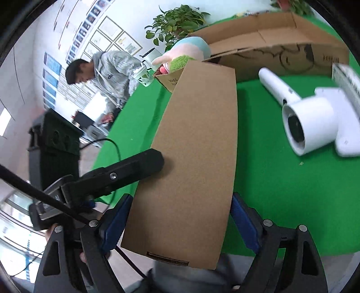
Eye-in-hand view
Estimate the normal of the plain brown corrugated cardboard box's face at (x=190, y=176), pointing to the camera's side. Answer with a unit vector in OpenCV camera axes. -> [-0.01, -0.47, -0.88]
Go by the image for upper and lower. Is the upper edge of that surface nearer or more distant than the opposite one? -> More distant.
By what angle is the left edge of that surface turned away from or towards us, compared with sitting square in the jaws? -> Away by 1 degree.
